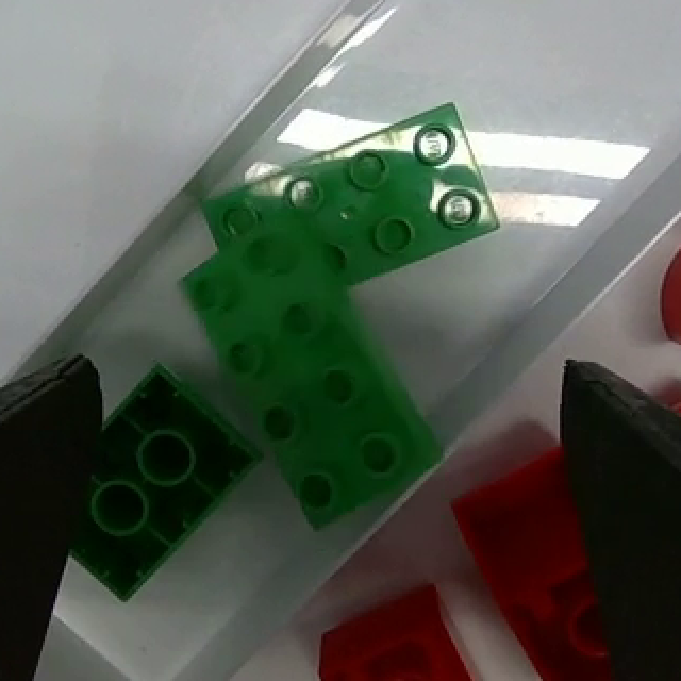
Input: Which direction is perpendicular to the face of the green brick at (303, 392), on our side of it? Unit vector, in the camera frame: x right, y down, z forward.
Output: x=-0.06, y=0.11, z=-0.99
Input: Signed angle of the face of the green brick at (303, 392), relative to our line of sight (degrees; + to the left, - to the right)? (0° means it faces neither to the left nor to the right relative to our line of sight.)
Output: 6
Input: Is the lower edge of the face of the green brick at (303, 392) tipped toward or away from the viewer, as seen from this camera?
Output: Away from the viewer.
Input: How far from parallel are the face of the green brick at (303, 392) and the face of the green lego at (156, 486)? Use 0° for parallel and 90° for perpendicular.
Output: 5 degrees.
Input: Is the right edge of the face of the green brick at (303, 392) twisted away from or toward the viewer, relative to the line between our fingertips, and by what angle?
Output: 2 degrees toward the viewer.
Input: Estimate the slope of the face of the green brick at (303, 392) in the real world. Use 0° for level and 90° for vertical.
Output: 4 degrees.
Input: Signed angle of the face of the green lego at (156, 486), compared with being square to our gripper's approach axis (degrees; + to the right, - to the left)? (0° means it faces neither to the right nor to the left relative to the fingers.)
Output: 2
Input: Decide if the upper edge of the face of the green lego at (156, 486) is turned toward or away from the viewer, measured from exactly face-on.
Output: Toward the viewer.
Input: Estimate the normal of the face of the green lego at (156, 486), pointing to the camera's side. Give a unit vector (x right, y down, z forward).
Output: x=-0.01, y=0.17, z=-0.98
